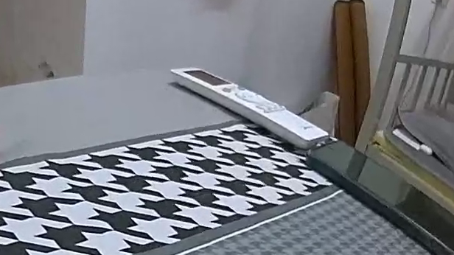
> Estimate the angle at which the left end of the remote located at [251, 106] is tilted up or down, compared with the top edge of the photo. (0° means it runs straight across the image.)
27 deg up
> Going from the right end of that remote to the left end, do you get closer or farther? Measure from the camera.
farther
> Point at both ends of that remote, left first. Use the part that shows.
[172, 69] and [326, 149]
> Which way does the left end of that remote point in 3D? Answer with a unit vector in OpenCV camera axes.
(-0.74, -0.40, 0.53)
